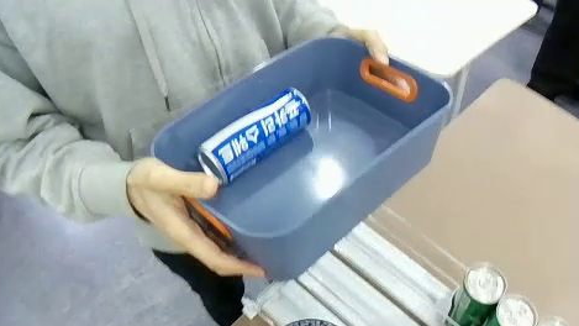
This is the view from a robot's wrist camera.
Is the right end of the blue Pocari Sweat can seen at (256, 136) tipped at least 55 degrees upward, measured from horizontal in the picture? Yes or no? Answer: No
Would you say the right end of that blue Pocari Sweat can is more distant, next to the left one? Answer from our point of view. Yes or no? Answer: Yes
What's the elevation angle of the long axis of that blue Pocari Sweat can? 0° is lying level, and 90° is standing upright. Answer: 3 degrees
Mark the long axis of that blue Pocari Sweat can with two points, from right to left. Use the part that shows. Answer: (310, 105) and (203, 169)
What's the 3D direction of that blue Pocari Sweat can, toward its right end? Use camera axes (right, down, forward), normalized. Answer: (0.76, -0.49, 0.42)
